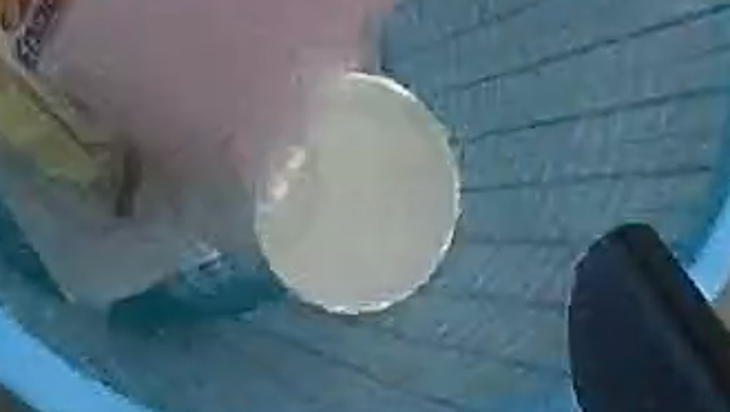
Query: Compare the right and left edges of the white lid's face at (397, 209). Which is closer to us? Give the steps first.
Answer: Normal (right, down, forward): [0.38, 0.02, -0.93]
Result: the left edge
